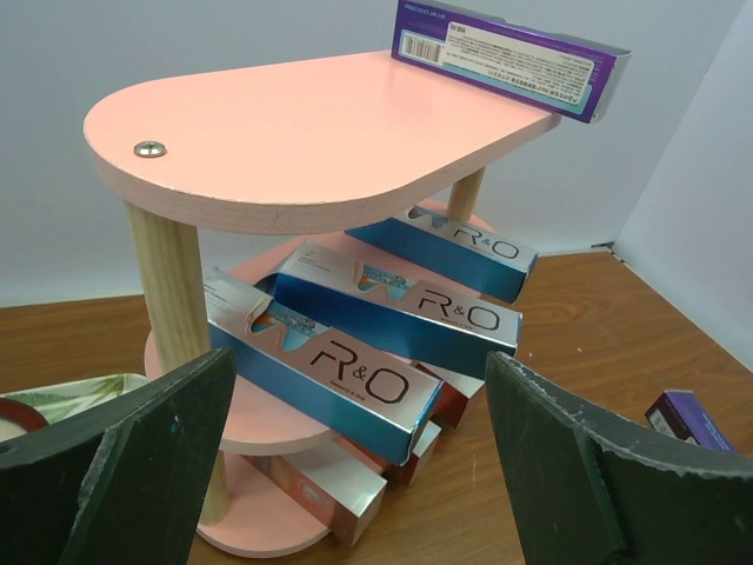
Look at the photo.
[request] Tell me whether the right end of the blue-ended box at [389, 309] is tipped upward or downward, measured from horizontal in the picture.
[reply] down
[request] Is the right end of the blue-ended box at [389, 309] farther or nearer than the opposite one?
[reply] nearer
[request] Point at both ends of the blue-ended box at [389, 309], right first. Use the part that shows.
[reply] [513, 356] and [266, 262]
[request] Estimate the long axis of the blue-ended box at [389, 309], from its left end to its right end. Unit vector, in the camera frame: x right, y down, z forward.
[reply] [0.92, 0.34, -0.19]
